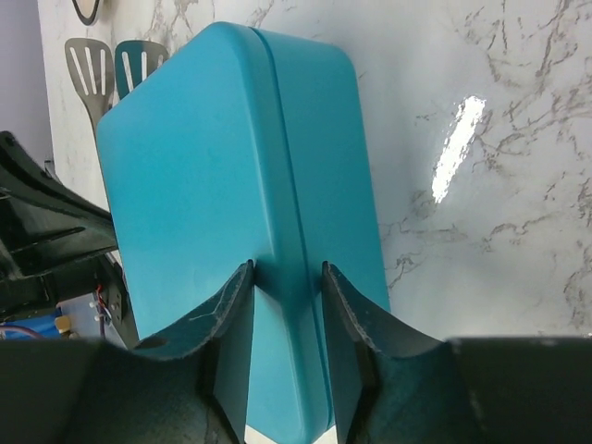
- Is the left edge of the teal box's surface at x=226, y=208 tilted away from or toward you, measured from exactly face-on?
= away from me
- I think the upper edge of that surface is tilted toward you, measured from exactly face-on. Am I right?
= yes
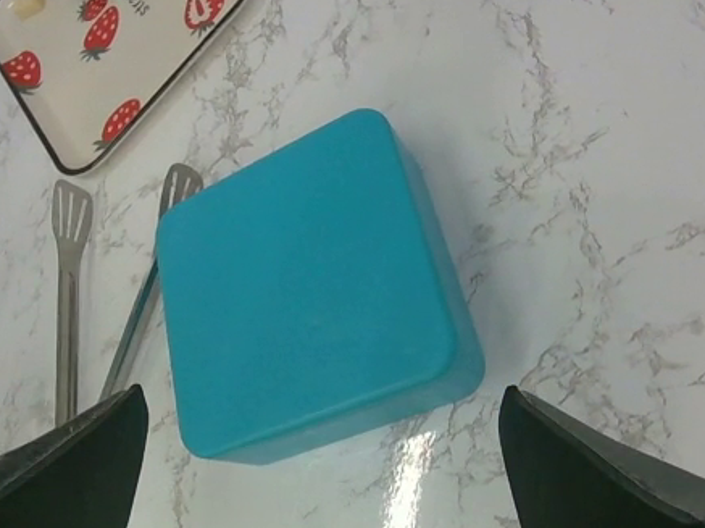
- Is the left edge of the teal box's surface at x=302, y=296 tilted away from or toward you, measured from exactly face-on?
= away from me
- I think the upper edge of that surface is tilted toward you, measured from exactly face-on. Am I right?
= no
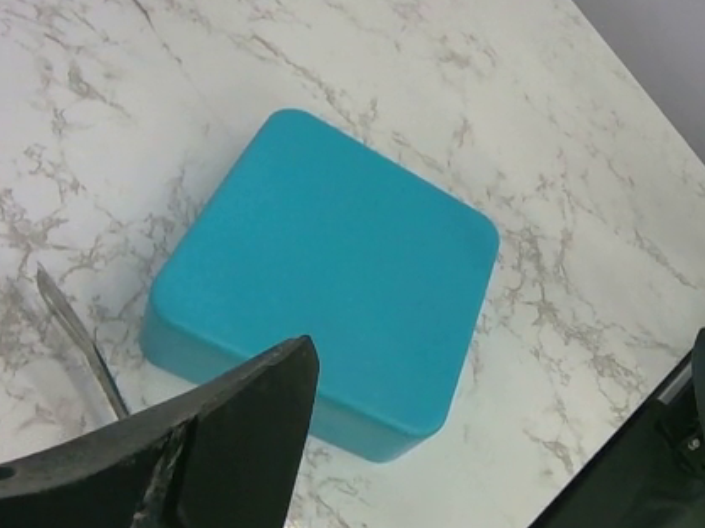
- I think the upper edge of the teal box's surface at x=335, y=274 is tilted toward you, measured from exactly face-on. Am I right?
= no
